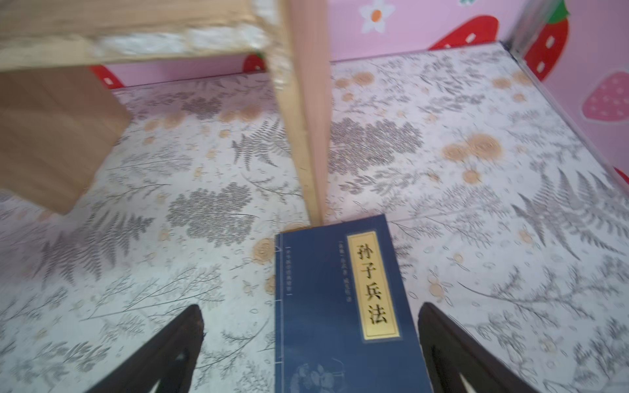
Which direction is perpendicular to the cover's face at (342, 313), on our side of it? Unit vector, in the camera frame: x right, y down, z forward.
(-0.19, -0.48, -0.85)
